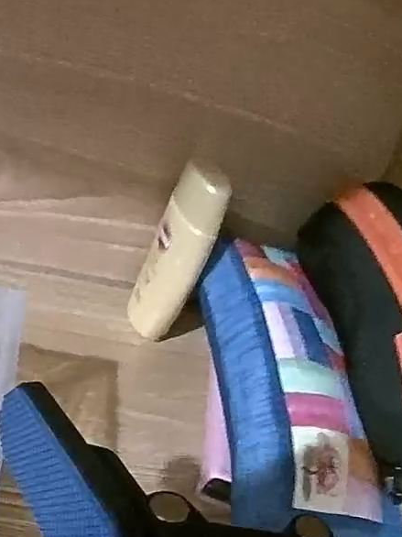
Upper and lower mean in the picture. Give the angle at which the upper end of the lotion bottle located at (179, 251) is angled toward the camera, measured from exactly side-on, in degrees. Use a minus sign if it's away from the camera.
30
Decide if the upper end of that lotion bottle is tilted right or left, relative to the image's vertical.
right
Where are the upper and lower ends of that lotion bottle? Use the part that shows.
(213, 167) and (138, 333)
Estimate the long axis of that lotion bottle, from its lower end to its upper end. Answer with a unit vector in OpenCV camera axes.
x=0.41, y=-0.76, z=-0.50
